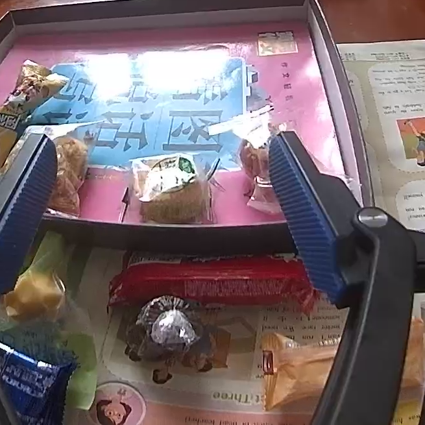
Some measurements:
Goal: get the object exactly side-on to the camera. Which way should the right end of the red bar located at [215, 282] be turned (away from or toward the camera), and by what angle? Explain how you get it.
Ends: right [319, 279]; left [110, 274]
Axis, left to right (right, down, forward): [1.00, 0.02, -0.08]
Result: turn it 4° away from the camera
